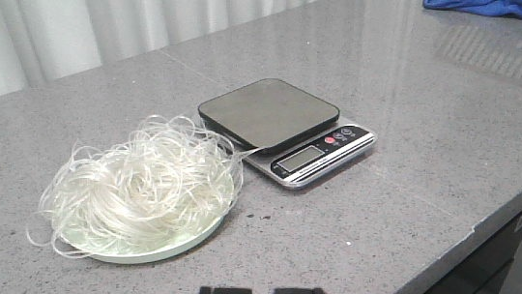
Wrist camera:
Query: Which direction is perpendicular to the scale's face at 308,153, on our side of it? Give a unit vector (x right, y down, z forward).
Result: x=0.04, y=-0.80, z=-0.60
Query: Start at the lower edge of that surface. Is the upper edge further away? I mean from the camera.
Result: Yes
